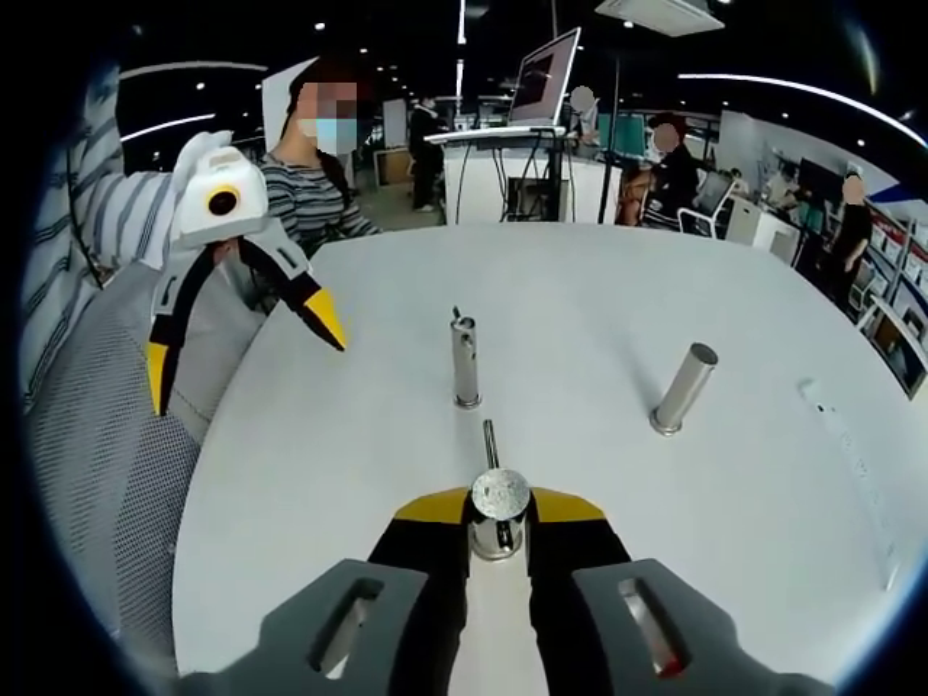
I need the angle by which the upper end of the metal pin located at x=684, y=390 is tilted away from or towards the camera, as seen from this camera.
37° towards the camera
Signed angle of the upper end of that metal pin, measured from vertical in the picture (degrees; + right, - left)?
30
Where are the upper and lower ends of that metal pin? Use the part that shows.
x=707, y=346 and x=658, y=432
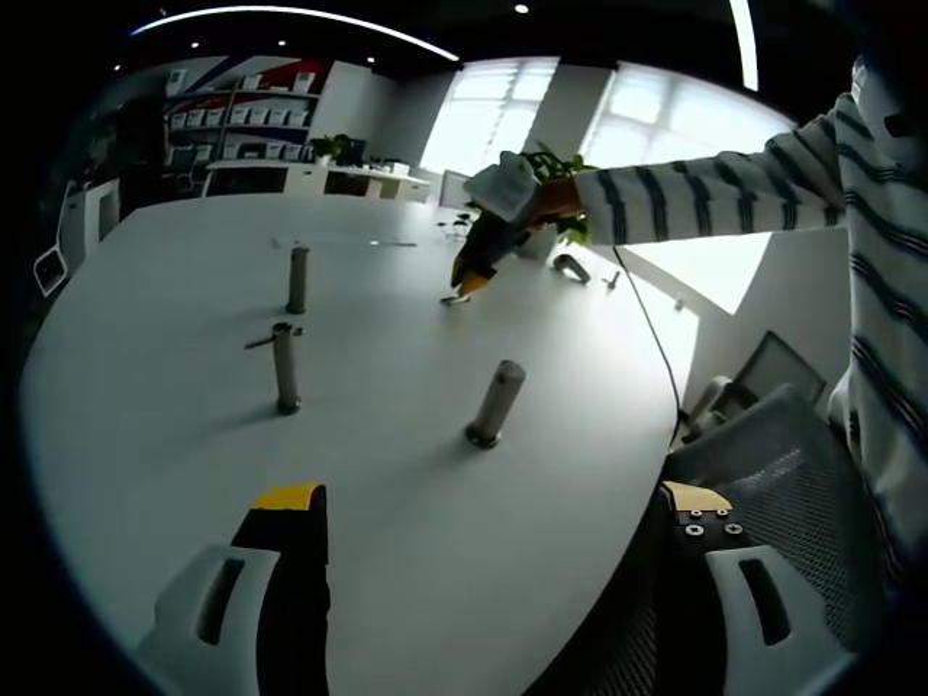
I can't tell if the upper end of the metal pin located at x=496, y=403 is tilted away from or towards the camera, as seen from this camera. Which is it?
Towards the camera
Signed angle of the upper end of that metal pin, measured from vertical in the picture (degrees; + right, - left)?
24
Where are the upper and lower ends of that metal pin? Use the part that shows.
x=515, y=362 and x=477, y=445
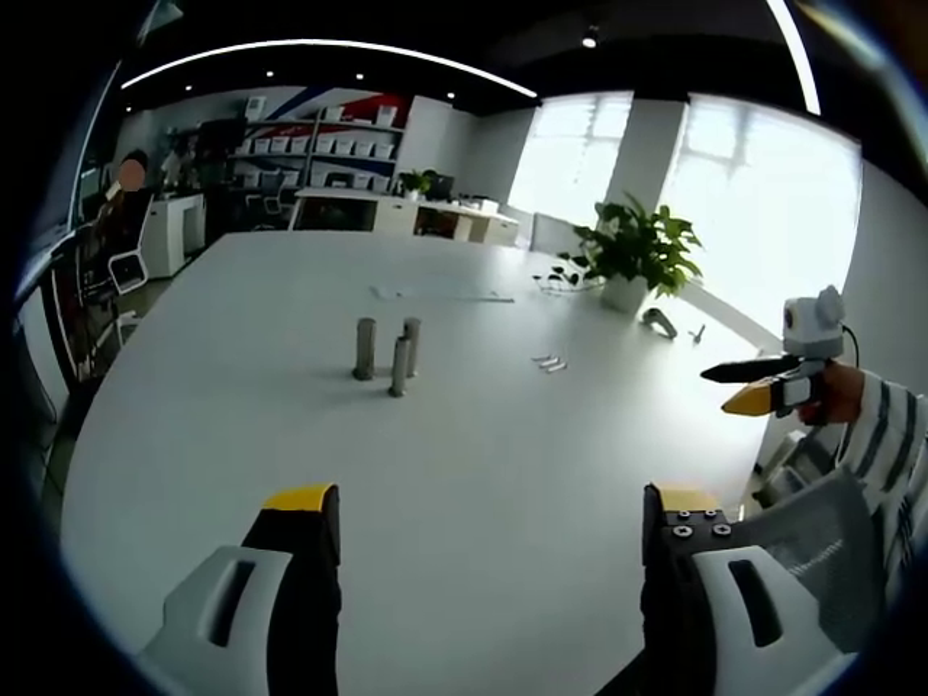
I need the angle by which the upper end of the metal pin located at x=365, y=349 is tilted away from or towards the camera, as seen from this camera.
30° towards the camera
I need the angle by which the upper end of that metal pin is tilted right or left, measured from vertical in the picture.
2° right
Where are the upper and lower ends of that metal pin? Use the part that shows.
x=367, y=318 and x=364, y=380
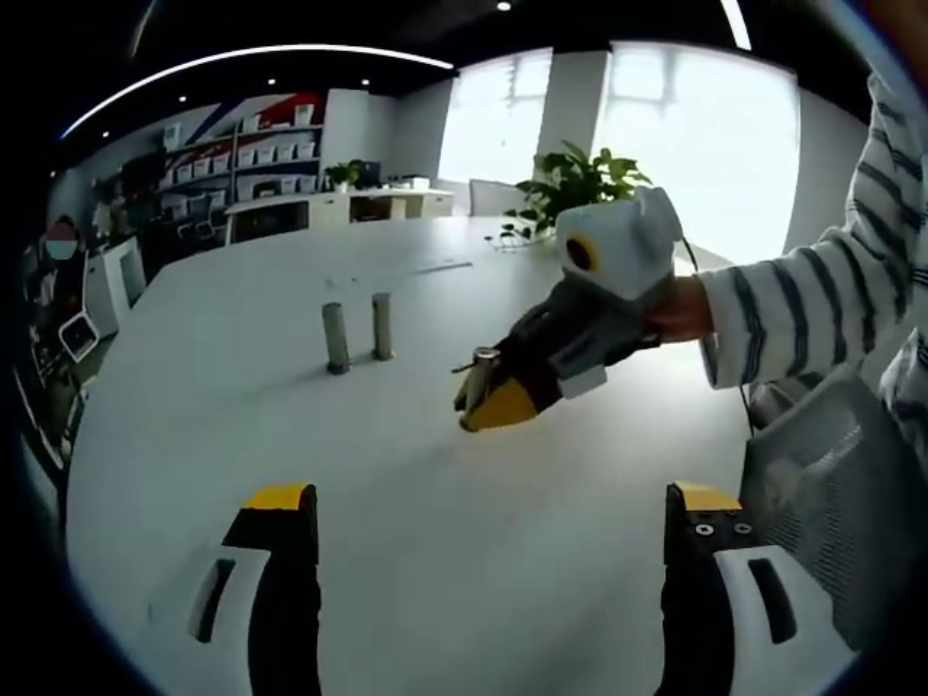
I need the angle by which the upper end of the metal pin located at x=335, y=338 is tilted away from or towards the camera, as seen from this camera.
28° towards the camera
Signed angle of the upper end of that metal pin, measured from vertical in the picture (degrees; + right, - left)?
-9
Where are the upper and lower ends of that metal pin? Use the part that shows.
x=330, y=303 and x=341, y=373
